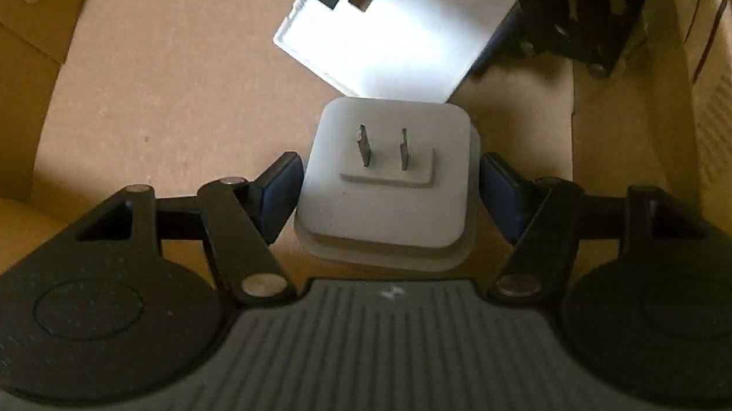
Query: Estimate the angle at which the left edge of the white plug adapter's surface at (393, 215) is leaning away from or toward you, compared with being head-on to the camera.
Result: away from me by 4 degrees
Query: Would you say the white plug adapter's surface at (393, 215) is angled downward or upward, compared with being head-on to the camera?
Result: upward
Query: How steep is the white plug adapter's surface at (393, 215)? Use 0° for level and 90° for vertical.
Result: 21 degrees
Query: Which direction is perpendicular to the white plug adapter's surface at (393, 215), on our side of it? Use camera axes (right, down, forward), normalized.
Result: x=-0.11, y=-0.37, z=-0.92
